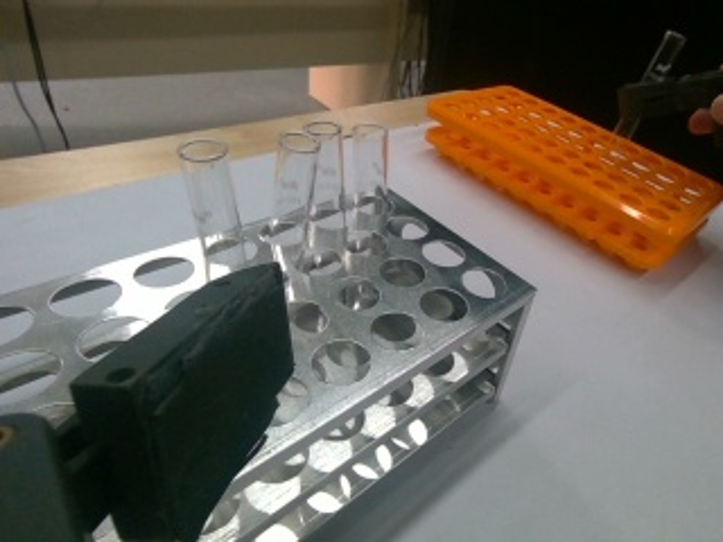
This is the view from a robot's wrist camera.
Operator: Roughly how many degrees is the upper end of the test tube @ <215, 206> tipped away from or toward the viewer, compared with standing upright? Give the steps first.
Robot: Ends: upper <201, 139>; lower <228, 269>
Axis, lower to upper (right, down, forward): x=0.03, y=-0.73, z=-0.68
Up: x=0.05, y=-0.78, z=-0.63
Result: toward by 4°
